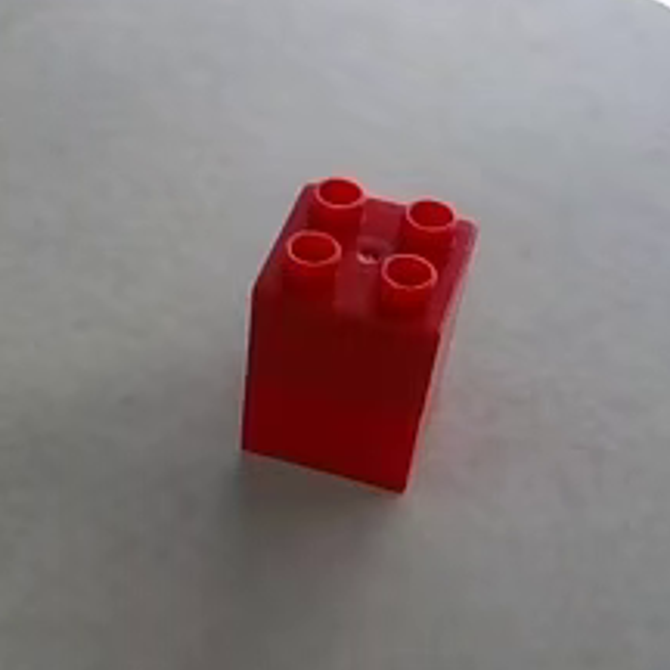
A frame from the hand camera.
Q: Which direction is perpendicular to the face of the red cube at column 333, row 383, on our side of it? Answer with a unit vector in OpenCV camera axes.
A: x=-0.27, y=0.56, z=-0.78
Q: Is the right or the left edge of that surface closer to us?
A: the right edge
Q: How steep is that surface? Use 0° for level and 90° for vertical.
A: 86 degrees
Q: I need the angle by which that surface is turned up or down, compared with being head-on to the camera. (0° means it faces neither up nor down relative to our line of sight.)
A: 38 degrees down
